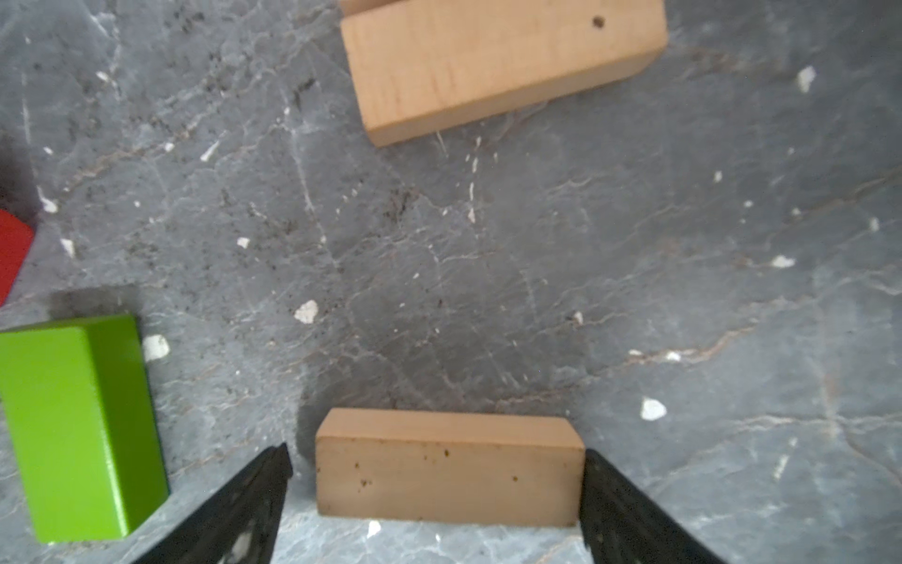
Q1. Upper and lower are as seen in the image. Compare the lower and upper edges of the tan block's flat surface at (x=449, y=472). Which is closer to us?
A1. the upper edge

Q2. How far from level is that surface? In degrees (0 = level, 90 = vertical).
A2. 2 degrees

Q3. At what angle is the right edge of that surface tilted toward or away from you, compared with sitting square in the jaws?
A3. 2 degrees toward me

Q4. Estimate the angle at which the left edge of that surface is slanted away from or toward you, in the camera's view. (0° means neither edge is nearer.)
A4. 2 degrees toward me

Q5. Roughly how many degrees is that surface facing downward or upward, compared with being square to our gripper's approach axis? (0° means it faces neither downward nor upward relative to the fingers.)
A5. 21 degrees upward

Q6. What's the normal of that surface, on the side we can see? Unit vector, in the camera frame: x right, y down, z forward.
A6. x=0.04, y=0.09, z=-1.00

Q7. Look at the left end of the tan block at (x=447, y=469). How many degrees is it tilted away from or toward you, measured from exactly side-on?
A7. 3 degrees toward me

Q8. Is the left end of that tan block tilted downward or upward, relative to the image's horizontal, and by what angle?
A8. 3 degrees upward

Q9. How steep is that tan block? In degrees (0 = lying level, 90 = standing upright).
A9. 0 degrees

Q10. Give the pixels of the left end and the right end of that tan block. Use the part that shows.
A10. (x=311, y=462) and (x=589, y=476)

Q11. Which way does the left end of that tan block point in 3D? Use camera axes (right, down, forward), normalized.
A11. x=-1.00, y=-0.04, z=-0.04

